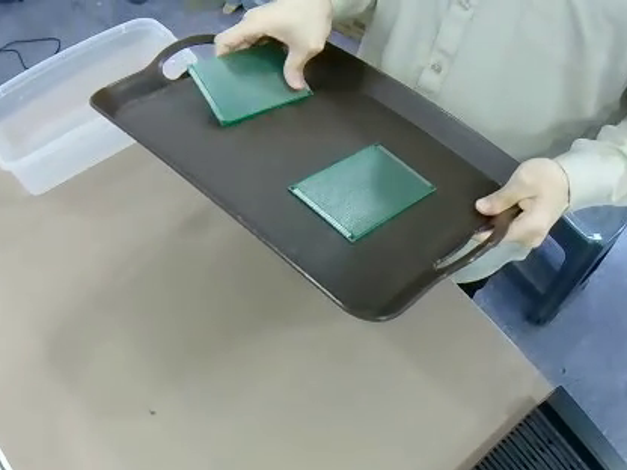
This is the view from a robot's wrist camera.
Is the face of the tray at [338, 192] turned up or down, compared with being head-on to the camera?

up

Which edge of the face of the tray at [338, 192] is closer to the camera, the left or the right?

left

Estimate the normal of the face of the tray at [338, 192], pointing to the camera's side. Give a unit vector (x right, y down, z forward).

x=0.14, y=-0.65, z=-0.75

